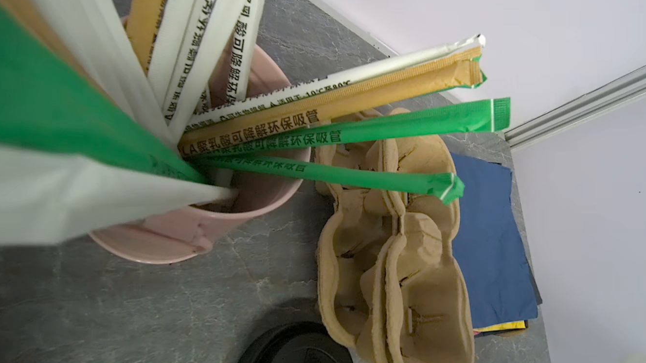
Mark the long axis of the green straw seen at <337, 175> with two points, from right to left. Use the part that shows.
<463, 192> and <194, 155>

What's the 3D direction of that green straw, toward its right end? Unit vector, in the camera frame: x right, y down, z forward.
x=0.80, y=0.11, z=-0.60

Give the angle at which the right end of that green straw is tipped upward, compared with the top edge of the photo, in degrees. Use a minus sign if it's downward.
-8

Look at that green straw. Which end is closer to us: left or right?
the right end

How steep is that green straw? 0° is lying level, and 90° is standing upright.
60°

